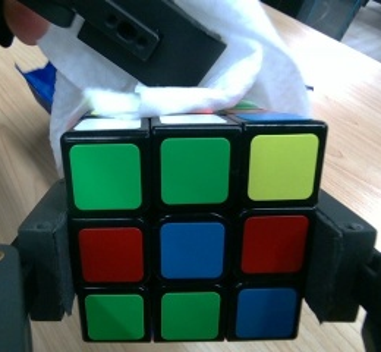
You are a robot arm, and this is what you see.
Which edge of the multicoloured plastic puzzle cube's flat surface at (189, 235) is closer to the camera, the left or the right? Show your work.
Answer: Normal (right, down, forward): (0.14, 0.27, -0.95)
Result: left
